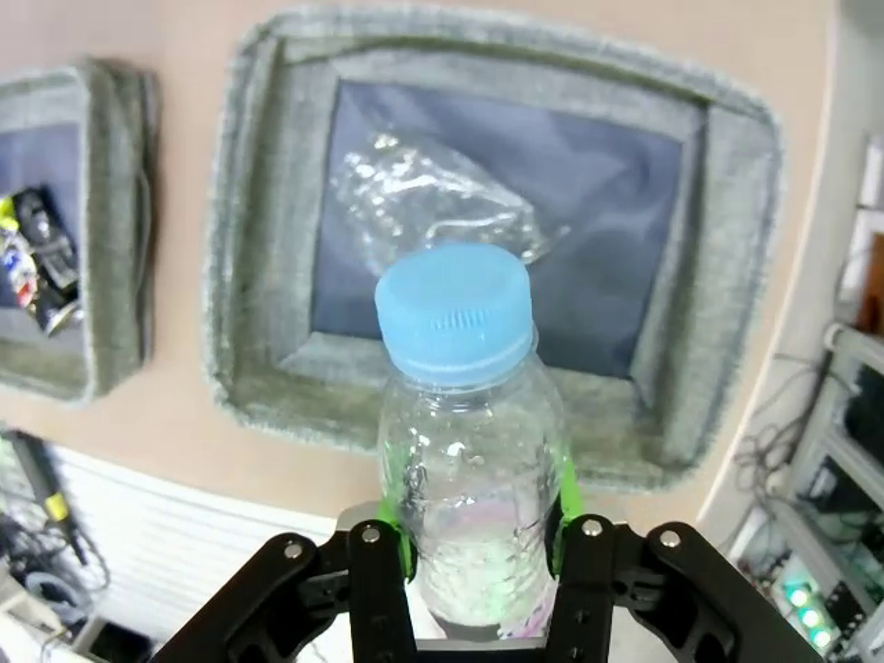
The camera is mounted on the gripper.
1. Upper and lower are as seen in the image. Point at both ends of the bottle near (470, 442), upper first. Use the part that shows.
(452, 244) and (486, 641)
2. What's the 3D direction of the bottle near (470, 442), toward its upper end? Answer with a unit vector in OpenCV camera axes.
[-0.10, -0.93, -0.36]
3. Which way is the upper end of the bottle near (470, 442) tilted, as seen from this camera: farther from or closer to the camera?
closer to the camera
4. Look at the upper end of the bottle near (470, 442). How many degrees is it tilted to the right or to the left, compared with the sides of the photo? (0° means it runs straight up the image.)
to the left by 5°
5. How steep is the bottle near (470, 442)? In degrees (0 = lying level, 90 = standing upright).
1°
